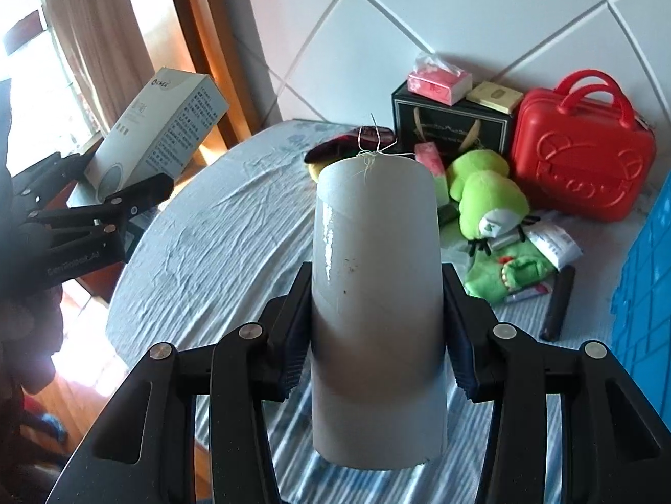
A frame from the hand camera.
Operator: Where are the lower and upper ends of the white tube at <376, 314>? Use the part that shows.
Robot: <376, 469> and <376, 155>
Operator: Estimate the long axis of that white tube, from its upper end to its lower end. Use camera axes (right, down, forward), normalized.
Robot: x=-0.04, y=0.99, z=-0.16
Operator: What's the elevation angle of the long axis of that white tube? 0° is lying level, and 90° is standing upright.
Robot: 26°
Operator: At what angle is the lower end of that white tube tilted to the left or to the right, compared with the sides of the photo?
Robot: 0°
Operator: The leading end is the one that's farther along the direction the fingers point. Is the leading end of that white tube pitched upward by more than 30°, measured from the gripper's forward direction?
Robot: Yes
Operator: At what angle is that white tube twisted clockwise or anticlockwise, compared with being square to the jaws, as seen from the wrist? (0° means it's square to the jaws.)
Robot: 0°
